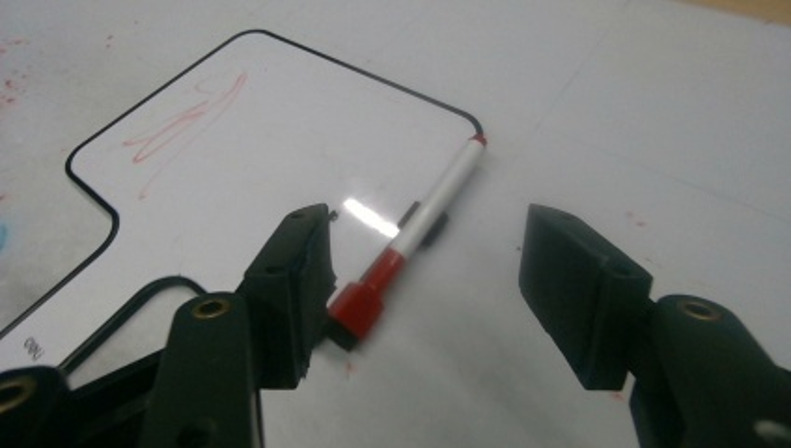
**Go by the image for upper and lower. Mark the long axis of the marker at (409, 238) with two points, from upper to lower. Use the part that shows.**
(485, 137) and (332, 340)

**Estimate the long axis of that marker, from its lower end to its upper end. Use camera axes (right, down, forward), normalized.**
(0.57, -0.72, 0.39)

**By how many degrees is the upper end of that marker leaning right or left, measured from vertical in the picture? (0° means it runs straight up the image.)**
37 degrees right.

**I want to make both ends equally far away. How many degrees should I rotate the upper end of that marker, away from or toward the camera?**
Turn it 25 degrees toward the camera.

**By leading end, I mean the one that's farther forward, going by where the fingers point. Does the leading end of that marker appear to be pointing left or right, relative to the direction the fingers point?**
Right.

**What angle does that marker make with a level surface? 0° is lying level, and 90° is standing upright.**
1 degree.

